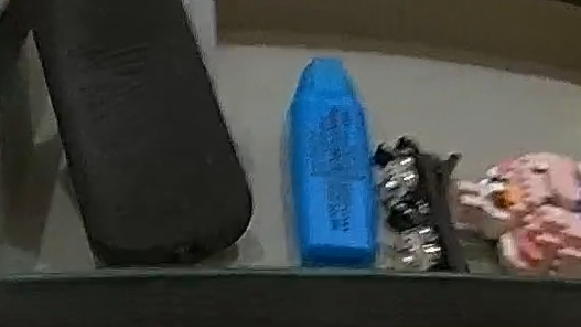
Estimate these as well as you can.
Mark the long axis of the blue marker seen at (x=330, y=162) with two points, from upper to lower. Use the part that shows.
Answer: (x=324, y=57) and (x=334, y=269)
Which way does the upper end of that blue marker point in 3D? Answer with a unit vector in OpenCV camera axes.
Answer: x=0.01, y=-0.62, z=0.78
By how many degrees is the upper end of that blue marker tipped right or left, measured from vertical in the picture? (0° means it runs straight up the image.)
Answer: left by 3°
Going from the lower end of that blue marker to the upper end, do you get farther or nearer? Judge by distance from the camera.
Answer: farther
